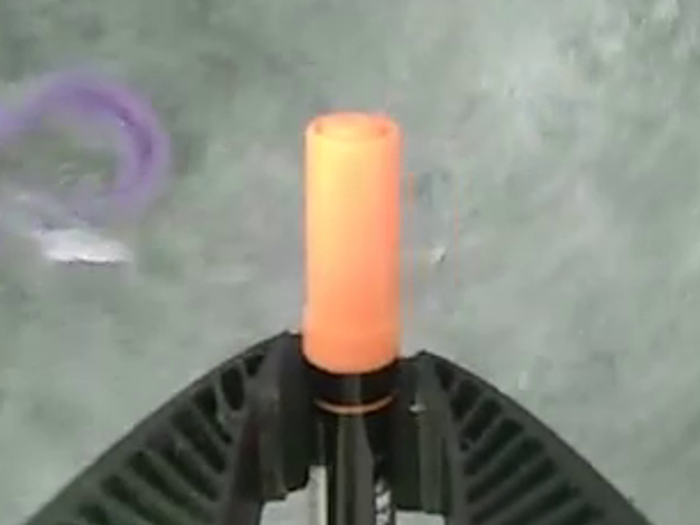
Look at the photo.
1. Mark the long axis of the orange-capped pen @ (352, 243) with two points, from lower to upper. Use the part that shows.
(347, 374) and (356, 114)
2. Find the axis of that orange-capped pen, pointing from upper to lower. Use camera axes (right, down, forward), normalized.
x=-0.03, y=0.93, z=0.37
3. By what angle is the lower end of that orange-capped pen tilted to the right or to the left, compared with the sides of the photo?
Left by 2°
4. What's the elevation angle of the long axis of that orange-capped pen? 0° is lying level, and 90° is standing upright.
10°
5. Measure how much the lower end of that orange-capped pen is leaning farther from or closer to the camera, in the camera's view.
Farther by 21°
